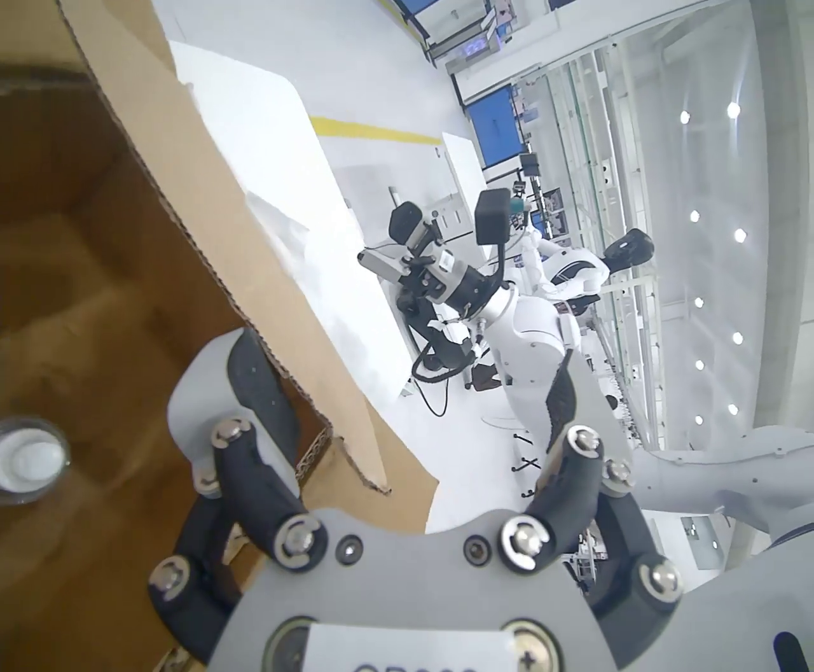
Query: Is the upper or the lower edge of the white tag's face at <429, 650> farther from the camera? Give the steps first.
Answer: Normal (right, down, forward): x=-0.03, y=-0.86, z=-0.51
Result: Upper.
